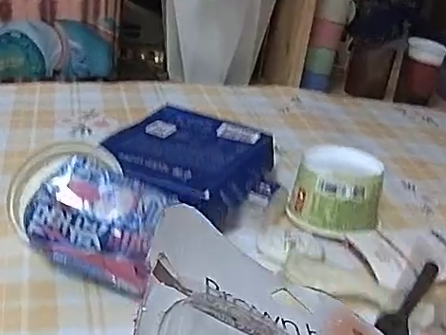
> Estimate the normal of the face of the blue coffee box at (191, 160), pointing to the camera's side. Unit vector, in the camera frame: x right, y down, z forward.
(0.11, -0.91, -0.40)
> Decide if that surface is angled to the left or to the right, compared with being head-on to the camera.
right
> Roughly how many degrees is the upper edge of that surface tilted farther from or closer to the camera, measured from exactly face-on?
67° farther
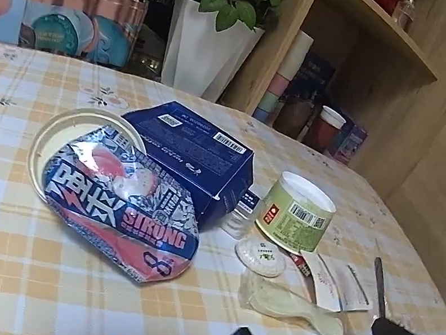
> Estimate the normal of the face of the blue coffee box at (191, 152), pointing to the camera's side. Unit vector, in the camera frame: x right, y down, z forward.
(0.47, -0.81, -0.36)
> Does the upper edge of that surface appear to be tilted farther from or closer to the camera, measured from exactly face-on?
farther
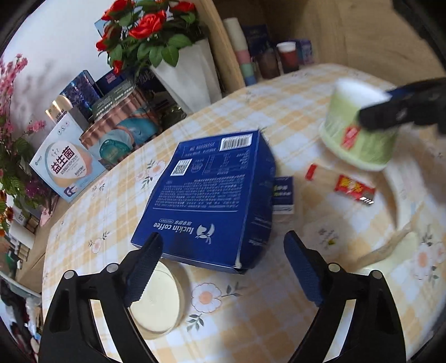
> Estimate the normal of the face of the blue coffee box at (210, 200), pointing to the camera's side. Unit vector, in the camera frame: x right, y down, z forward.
(-0.36, -0.65, -0.67)
